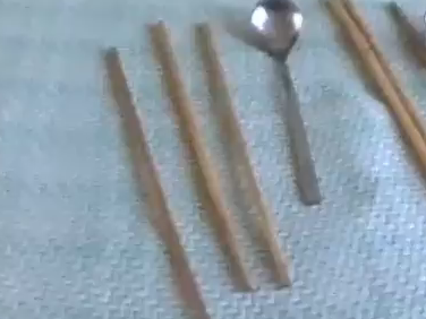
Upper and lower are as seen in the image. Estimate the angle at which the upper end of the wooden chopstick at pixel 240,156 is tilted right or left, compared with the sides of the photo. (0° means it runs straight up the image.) left by 18 degrees
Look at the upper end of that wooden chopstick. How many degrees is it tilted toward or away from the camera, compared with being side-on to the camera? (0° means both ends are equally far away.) away from the camera by 43 degrees
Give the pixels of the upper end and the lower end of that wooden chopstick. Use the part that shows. 199,23 and 284,287
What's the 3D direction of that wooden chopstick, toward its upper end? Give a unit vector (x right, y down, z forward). (-0.19, -0.73, 0.66)
